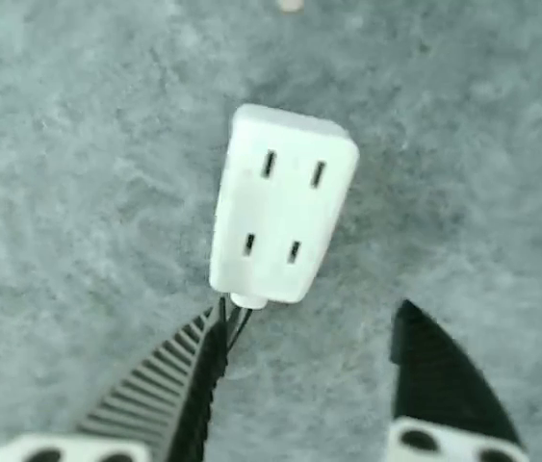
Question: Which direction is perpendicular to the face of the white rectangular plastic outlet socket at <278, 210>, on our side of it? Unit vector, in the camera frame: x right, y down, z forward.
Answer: (0.00, 0.44, -0.90)

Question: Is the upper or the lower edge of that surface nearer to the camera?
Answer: Upper

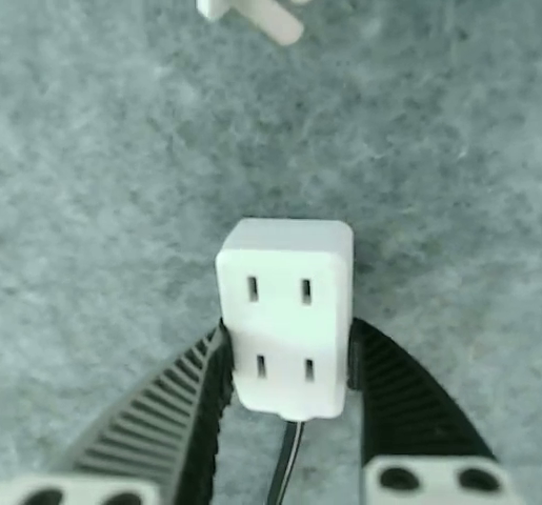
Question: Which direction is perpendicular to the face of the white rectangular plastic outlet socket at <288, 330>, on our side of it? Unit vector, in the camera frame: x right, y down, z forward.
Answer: (-0.21, 0.40, -0.89)

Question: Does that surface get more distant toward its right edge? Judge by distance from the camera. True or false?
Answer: False

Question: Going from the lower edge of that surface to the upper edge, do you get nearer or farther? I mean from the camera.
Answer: Nearer

